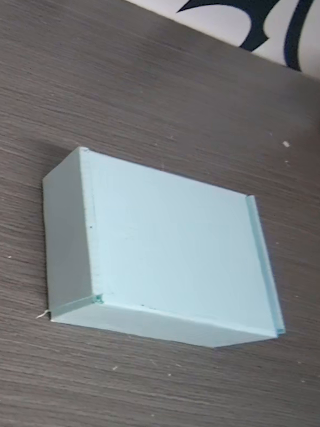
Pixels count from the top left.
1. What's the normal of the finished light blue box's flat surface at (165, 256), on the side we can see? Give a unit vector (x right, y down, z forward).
[0.75, -0.38, -0.54]
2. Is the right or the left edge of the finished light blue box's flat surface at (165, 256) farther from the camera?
right
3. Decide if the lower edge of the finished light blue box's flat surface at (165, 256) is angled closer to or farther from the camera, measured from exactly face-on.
closer
